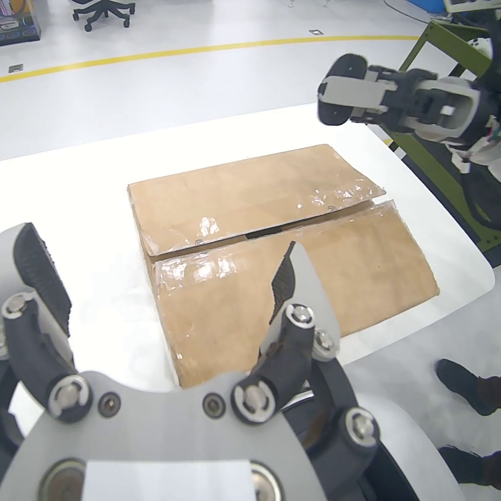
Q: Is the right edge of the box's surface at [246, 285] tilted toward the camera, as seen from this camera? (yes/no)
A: No.
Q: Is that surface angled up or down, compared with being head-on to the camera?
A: Up.
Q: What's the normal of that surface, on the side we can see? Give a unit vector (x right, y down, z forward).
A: [0.29, -0.43, -0.85]
